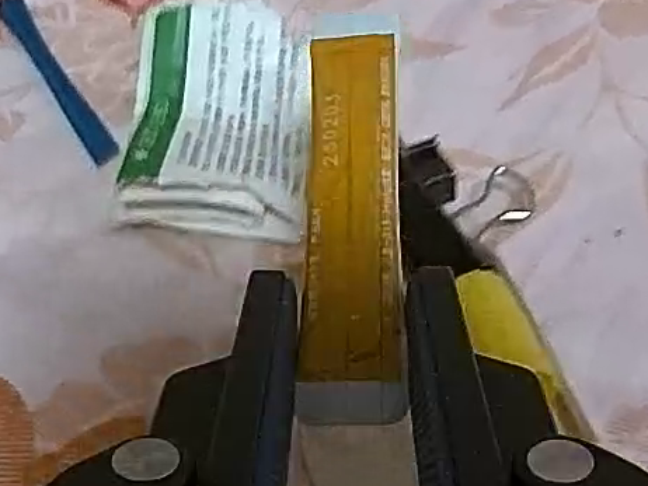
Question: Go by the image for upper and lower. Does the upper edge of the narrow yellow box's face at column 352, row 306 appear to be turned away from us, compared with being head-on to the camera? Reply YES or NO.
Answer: YES

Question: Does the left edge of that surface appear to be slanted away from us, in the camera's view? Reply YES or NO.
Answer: YES

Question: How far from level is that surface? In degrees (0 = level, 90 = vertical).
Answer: 10°

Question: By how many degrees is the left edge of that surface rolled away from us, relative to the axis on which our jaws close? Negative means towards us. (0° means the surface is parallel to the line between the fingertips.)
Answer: 13

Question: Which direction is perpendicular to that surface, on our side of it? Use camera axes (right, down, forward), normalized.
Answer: (-0.23, -0.59, -0.78)

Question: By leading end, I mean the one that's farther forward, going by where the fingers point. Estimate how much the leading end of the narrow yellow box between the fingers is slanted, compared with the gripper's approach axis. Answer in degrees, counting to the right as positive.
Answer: 2

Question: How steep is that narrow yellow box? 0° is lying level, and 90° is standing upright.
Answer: 6°

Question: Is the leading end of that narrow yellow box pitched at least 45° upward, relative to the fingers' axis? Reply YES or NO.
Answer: NO

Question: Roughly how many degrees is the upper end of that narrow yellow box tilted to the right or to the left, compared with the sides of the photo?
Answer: to the right by 1°

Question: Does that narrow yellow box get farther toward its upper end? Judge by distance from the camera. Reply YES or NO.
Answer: YES

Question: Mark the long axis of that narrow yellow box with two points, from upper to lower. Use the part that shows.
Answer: column 358, row 34 and column 349, row 423

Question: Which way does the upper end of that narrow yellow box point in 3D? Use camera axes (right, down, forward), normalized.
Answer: (0.04, -0.85, 0.52)

